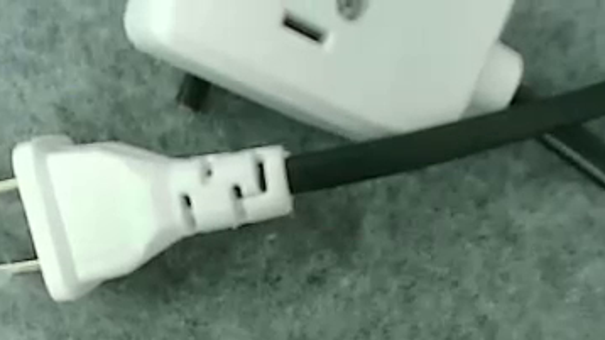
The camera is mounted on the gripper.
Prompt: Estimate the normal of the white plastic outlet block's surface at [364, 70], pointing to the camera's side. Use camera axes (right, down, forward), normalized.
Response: x=0.36, y=0.07, z=-0.93

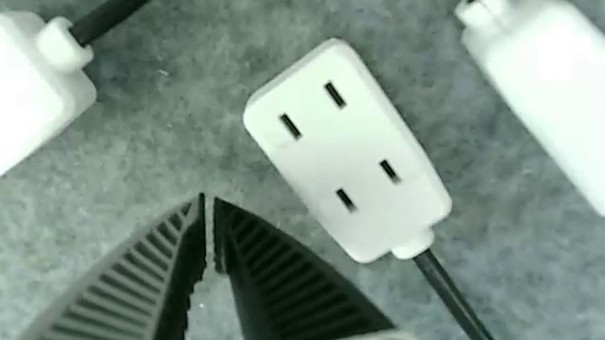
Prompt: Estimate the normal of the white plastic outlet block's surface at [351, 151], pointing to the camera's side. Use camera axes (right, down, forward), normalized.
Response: x=0.00, y=0.34, z=-0.94

